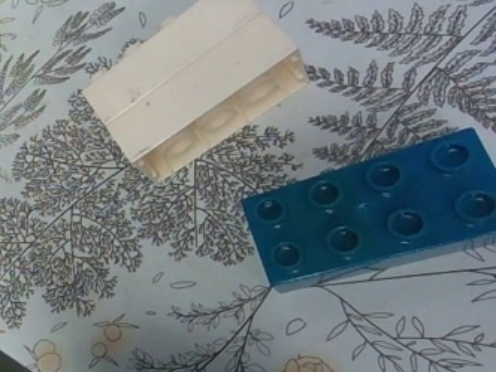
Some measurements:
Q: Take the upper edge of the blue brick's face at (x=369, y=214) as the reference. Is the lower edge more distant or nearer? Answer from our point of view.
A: Nearer.
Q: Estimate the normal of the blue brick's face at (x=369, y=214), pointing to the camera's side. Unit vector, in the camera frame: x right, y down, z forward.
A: (-0.20, -0.28, -0.94)
